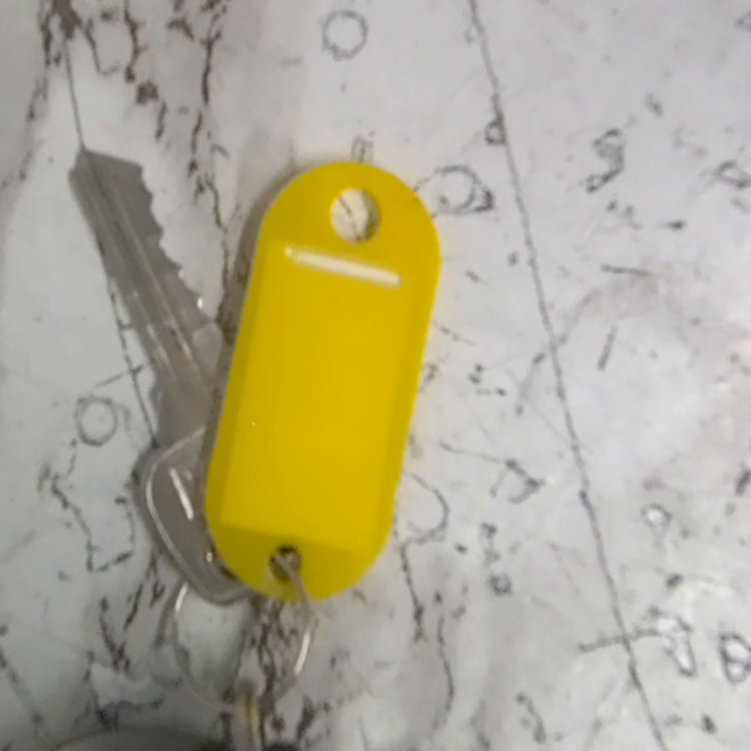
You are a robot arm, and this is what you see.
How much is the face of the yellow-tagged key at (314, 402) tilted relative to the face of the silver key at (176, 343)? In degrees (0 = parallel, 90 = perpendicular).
3 degrees
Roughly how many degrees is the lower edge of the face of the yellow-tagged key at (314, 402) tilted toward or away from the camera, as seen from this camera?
Away by 5 degrees
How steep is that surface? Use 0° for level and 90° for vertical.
2 degrees
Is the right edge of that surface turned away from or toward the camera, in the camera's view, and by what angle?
Away by 5 degrees
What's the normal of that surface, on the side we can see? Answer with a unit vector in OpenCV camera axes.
(0.15, 0.05, -0.99)
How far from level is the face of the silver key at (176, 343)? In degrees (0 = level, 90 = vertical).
6 degrees
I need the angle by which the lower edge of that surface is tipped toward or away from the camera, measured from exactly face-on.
Toward by 2 degrees
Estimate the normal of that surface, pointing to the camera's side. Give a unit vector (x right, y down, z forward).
(0.18, 0.00, -0.98)
